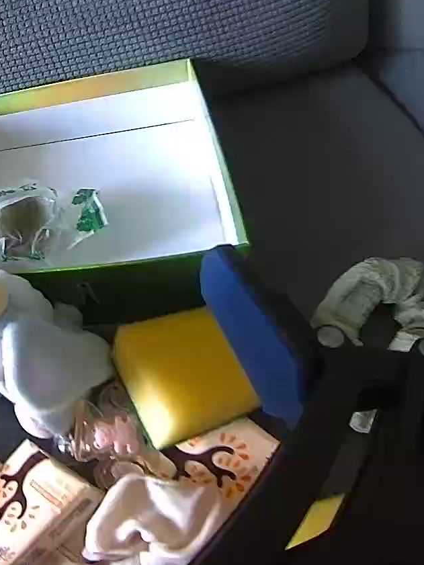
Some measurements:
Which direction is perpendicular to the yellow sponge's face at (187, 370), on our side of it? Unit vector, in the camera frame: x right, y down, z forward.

[0.24, -0.75, -0.62]

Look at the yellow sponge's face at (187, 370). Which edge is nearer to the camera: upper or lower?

Lower

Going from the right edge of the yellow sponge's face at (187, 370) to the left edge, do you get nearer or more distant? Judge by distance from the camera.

Nearer

